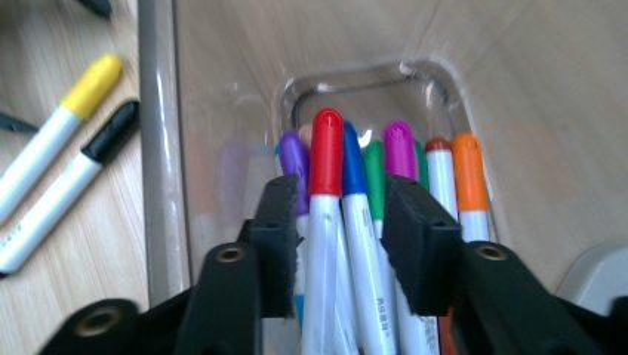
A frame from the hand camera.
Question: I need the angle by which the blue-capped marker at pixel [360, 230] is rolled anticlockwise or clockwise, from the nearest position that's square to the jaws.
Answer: Anticlockwise by 7 degrees

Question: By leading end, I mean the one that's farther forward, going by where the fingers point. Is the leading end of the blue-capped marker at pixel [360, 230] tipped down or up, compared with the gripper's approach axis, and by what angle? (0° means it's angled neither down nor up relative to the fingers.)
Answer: Up by 57 degrees

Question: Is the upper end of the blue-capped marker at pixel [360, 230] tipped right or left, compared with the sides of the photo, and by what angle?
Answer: Left by 8 degrees

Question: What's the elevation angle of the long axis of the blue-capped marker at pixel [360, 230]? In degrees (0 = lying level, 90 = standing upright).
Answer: 4 degrees

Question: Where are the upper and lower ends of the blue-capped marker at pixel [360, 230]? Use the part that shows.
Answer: [345, 120] and [377, 354]

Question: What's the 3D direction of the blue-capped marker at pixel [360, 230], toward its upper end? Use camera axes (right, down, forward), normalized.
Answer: x=-0.10, y=-0.96, z=0.27

